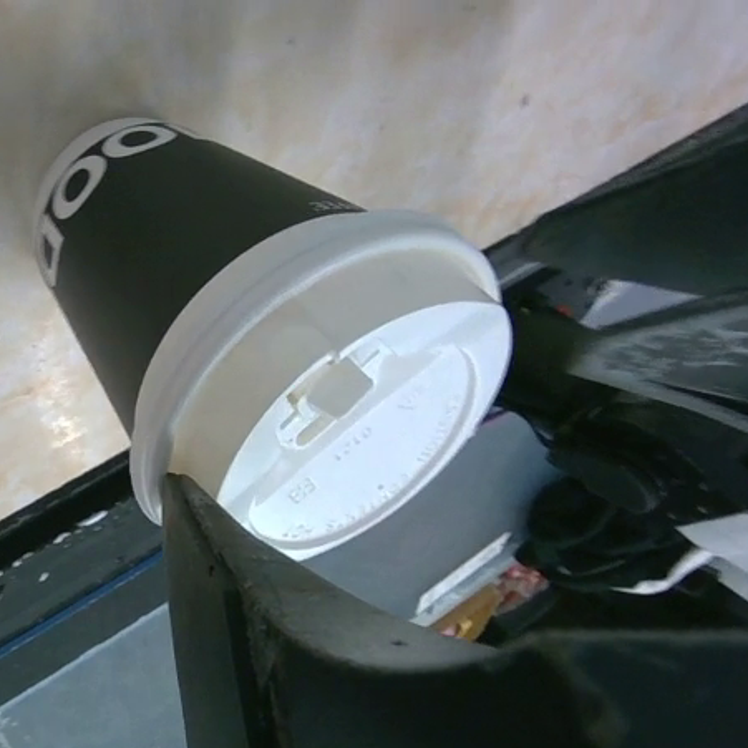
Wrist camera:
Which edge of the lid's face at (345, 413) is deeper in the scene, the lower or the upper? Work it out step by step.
Normal (right, down, forward): (0.64, 0.58, -0.50)
Result: Lower.
